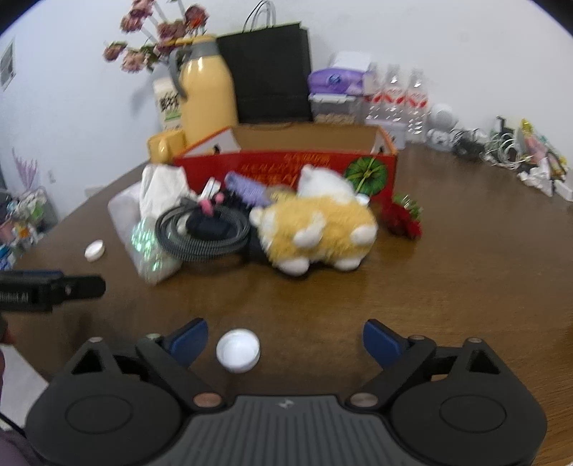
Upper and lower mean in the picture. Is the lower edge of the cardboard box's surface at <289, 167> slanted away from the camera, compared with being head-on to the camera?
Yes
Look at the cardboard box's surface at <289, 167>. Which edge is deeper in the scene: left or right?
Left
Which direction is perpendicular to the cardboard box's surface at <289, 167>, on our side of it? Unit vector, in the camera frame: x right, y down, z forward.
x=-0.20, y=0.57, z=-0.80
